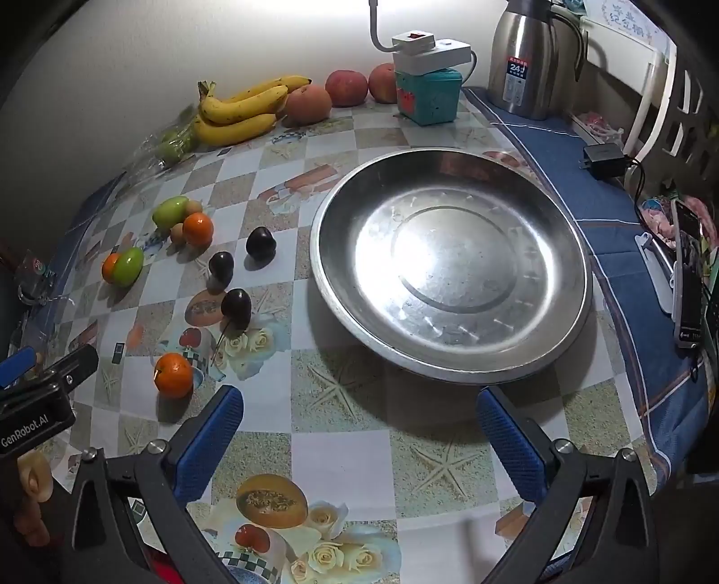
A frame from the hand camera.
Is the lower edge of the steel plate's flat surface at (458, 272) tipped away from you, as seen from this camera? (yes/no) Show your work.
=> Normal (right, down, forward): x=-0.11, y=-0.49, z=-0.87
Result: no
